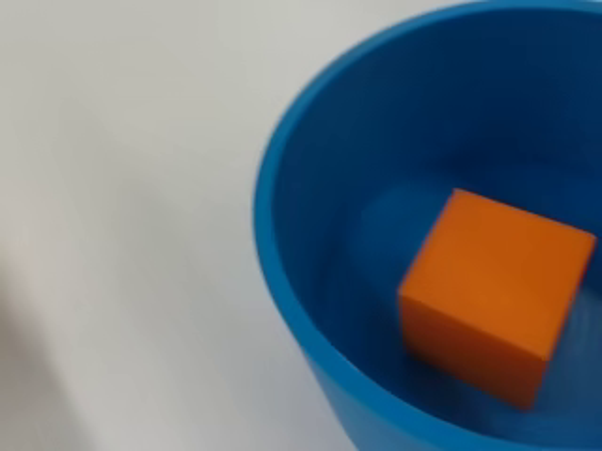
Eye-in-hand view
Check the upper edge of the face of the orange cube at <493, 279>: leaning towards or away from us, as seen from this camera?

away

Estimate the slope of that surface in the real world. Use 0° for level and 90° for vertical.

1°

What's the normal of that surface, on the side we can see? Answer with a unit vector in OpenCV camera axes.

[-0.19, -0.57, -0.80]

